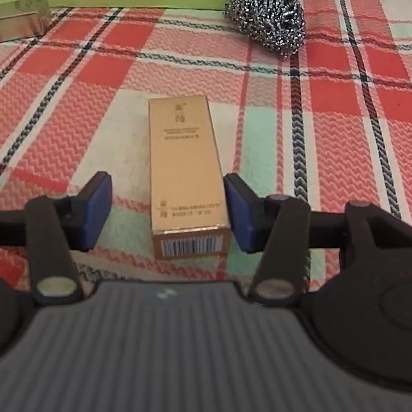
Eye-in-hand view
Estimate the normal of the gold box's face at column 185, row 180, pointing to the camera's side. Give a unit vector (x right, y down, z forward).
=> x=0.01, y=-0.56, z=-0.83
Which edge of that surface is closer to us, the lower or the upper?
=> Lower.
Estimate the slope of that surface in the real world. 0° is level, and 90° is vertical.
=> 1°.
